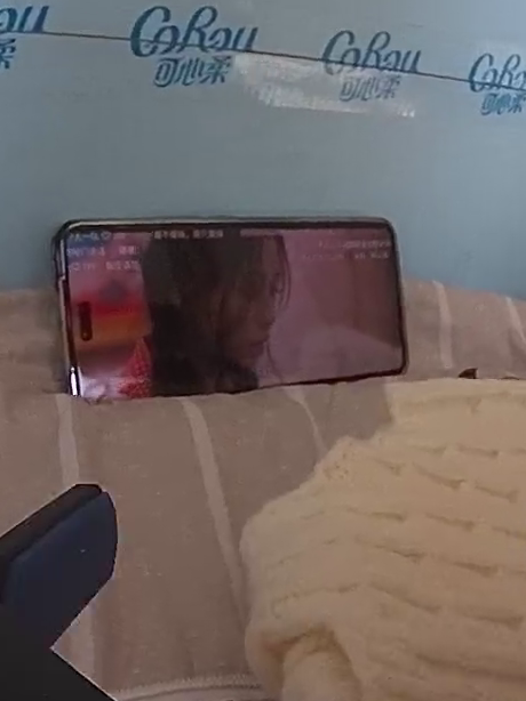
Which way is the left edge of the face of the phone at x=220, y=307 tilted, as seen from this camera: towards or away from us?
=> Towards.
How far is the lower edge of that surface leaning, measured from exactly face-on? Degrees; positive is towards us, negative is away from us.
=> 8
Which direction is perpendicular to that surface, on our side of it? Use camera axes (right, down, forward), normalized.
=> x=0.50, y=-0.08, z=-0.86
